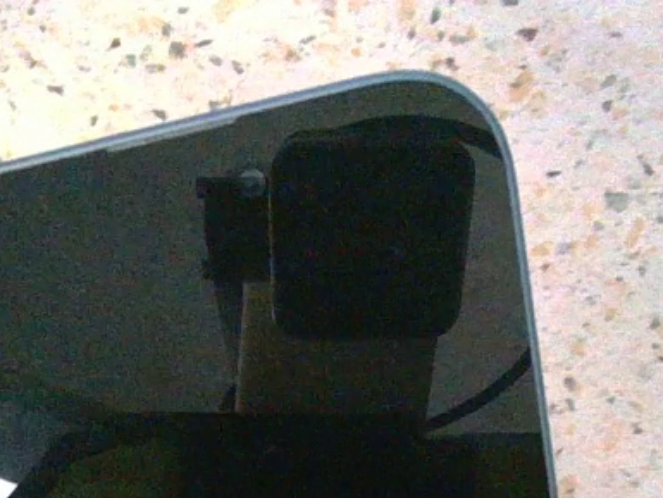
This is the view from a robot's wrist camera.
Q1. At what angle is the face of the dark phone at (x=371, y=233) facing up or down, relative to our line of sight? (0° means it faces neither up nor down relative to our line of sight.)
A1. Up by 2°.

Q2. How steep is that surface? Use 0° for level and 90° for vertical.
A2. 7°.

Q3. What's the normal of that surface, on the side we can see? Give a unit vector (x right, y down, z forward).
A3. (-0.02, -0.01, -1.00)

